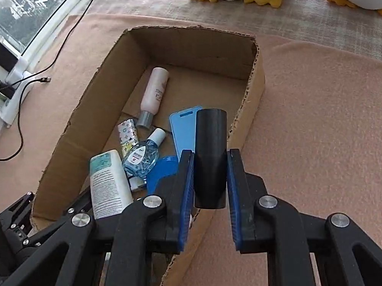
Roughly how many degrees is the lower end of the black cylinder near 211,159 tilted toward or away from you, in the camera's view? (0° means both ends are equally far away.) 1° toward me
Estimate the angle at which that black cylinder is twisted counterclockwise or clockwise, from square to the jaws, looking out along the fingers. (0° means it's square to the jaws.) 4° clockwise
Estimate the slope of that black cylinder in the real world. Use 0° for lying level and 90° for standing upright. 13°
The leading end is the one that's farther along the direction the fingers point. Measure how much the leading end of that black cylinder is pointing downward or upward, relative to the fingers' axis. 59° upward
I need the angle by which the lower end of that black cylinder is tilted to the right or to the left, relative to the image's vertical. 4° to the left
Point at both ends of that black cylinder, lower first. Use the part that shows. 208,209 and 214,108
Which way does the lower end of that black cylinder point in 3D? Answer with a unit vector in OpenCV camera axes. [-0.08, 0.99, -0.07]
